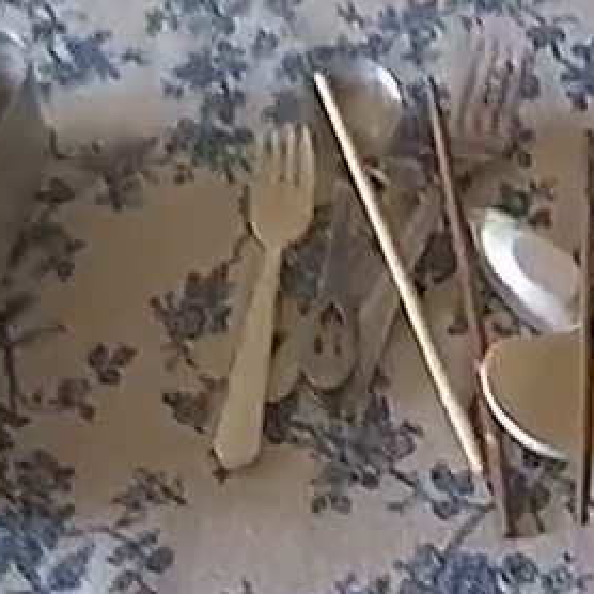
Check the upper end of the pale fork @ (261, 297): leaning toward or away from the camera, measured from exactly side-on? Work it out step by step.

Ends: upper (292, 123); lower (229, 469)
Axis, lower to upper (right, down, forward): x=0.10, y=-0.69, z=0.71
Result: Away from the camera

